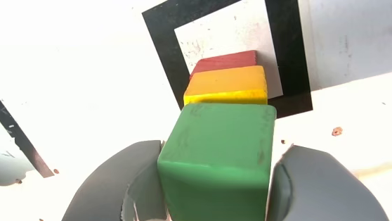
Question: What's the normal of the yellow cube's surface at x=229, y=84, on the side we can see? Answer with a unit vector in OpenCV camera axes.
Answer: (-0.13, -0.88, -0.45)

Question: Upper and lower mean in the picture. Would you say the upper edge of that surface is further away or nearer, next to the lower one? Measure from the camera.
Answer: Further away.

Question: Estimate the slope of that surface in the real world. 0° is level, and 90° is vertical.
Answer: 86°.

